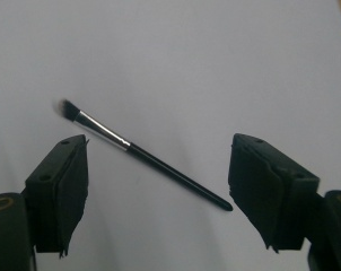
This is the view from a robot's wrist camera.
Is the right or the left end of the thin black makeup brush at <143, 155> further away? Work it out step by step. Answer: Ends: left <58, 103>; right <232, 210>
Axis, right to left (right, down, forward): (-0.77, -0.52, -0.36)
Result: The right end
